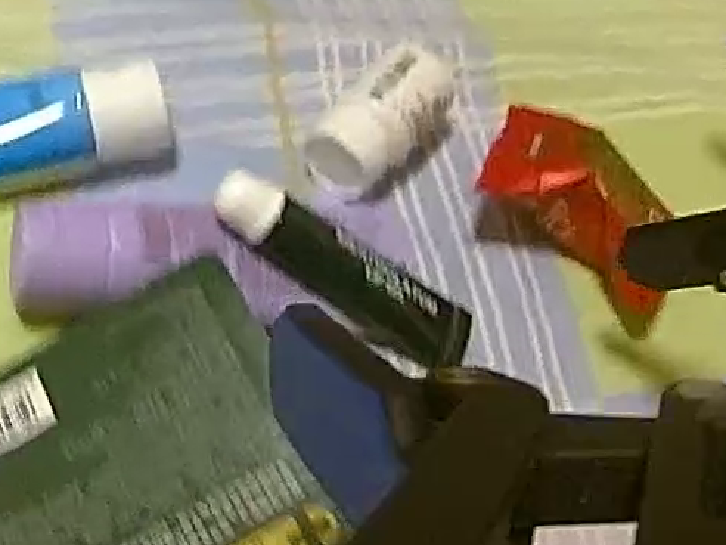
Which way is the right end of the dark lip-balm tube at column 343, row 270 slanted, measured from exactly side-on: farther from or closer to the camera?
Farther
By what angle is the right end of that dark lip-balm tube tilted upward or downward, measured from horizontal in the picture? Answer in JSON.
{"direction": "down", "degrees": 35}
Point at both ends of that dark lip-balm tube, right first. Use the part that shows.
column 464, row 355 and column 221, row 184
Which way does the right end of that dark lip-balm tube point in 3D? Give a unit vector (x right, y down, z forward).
[0.77, 0.55, 0.32]
